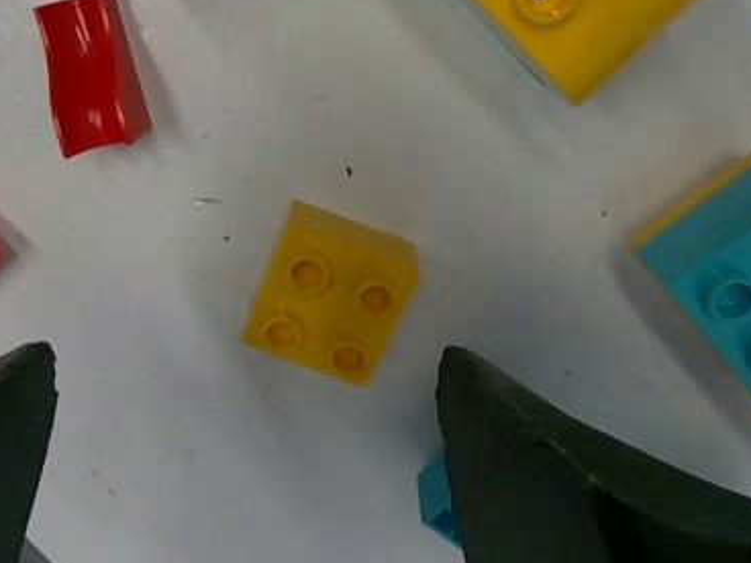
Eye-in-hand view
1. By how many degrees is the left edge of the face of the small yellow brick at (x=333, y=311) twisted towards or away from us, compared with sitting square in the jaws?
1 degree away.
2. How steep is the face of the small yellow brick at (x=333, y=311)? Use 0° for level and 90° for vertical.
3 degrees.
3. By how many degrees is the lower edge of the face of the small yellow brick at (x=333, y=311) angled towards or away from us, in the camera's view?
25 degrees away.
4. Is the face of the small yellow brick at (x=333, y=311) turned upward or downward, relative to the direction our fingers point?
Up.
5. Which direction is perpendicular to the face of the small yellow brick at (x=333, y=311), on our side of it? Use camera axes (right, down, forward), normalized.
(0.09, 0.38, -0.92)
